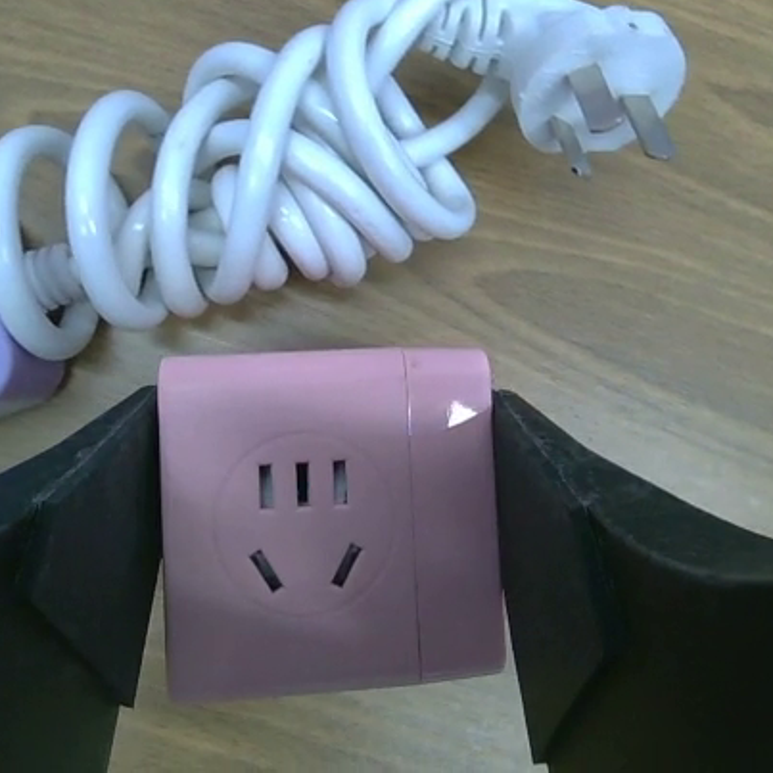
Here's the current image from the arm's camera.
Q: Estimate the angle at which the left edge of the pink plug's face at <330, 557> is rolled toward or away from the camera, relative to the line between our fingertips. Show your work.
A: Normal (right, down, forward): (0.14, -0.07, -0.99)
Line between the fingertips: (1.00, -0.01, 0.03)
Result: 6° toward the camera
